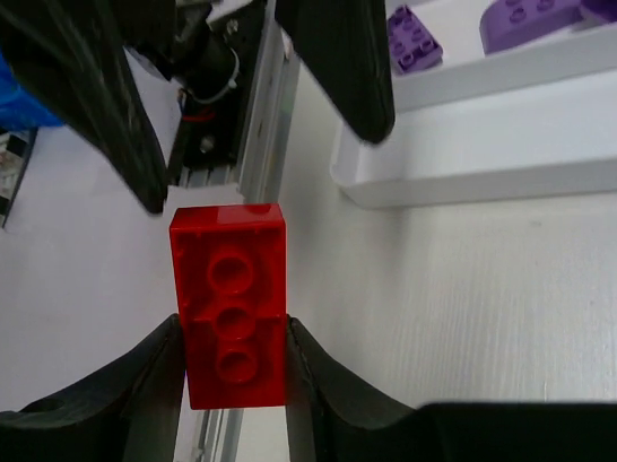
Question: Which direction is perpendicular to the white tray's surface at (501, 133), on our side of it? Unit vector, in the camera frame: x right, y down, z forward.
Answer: [-0.47, -0.36, -0.81]

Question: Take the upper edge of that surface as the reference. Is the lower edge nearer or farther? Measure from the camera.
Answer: nearer

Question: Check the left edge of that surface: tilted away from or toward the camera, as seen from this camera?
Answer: away

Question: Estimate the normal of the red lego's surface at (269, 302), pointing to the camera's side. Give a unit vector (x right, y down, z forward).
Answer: [0.13, 0.32, -0.94]

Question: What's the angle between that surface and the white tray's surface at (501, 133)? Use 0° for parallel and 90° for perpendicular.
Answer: 55°

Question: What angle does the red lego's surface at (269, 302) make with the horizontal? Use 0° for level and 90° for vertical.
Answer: 55°

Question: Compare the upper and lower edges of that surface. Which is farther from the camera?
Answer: the lower edge

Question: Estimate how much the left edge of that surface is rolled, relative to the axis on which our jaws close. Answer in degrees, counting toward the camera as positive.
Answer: 2

